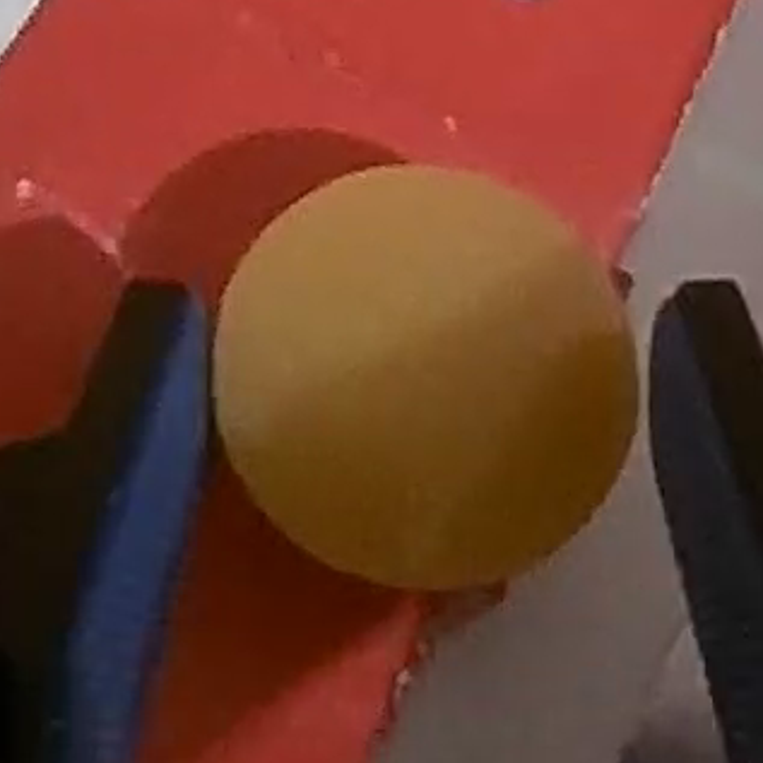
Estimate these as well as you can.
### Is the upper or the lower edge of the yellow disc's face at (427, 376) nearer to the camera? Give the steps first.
Normal (right, down, forward): x=0.15, y=-0.17, z=-0.97
Result: lower

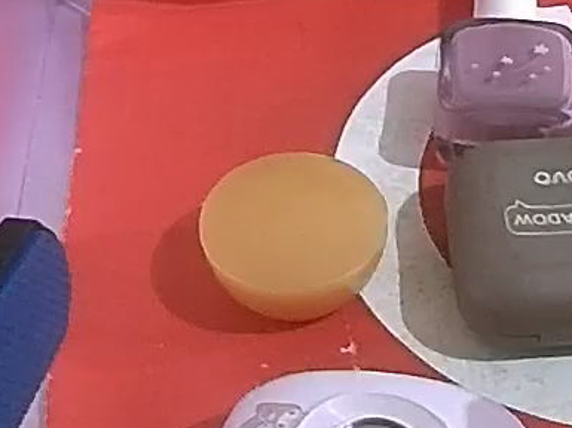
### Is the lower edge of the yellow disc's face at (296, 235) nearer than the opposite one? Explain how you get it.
Normal (right, down, forward): x=-0.03, y=-0.62, z=-0.78
Result: yes

